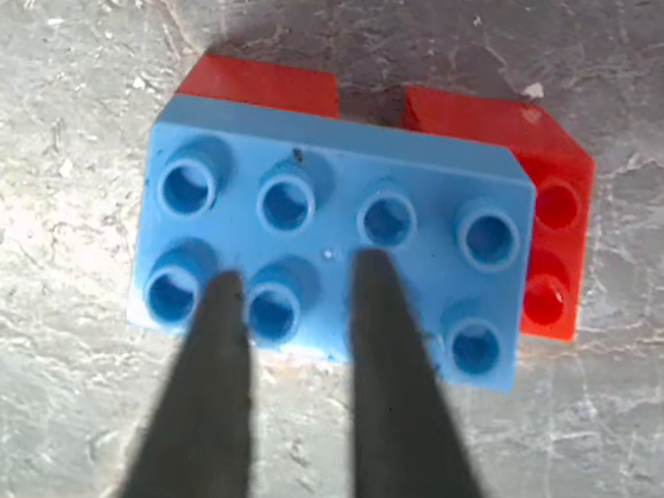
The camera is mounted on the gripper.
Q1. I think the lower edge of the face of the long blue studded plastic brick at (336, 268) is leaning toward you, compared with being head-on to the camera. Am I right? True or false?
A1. false

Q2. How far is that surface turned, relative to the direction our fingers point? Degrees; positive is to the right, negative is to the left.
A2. -1

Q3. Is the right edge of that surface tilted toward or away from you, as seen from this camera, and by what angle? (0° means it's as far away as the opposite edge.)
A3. 1 deg away from me

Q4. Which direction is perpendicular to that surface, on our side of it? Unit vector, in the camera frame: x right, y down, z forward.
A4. (0.02, 0.42, -0.91)

